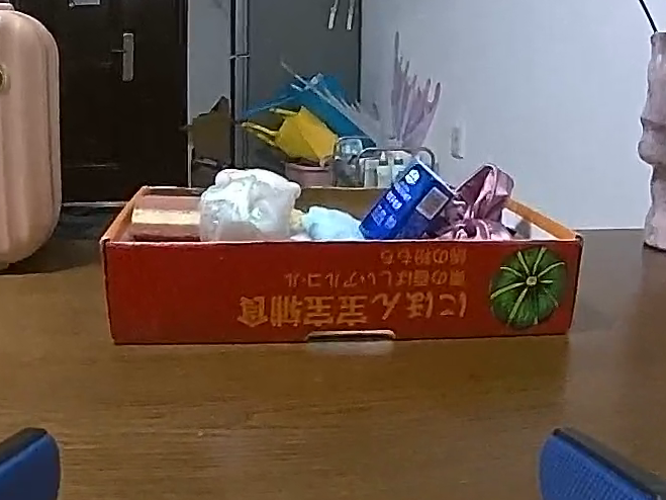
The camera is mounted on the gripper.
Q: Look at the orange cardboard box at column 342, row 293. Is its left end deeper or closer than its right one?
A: Closer
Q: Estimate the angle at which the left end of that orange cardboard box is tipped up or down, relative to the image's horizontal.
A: Down by 1°
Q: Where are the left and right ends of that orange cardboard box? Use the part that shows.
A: column 101, row 297 and column 582, row 287
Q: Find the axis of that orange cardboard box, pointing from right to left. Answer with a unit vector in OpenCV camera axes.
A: (-0.99, 0.01, -0.12)
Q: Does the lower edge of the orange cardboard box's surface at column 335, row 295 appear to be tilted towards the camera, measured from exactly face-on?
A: No
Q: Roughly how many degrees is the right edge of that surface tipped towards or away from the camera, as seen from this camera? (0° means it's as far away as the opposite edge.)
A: Away by 7°
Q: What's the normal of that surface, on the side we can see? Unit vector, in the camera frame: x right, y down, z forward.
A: (0.12, 0.28, -0.95)
